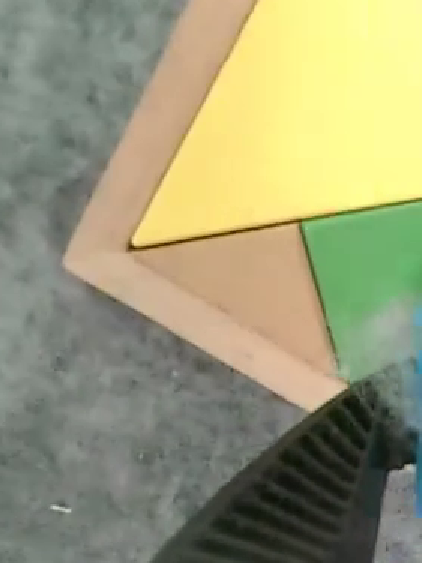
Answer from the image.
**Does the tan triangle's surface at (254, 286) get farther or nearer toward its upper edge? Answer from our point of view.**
nearer

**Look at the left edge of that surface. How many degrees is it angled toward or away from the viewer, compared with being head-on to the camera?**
away by 20 deg

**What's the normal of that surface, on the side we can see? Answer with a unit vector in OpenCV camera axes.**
(-0.37, 0.37, -0.85)

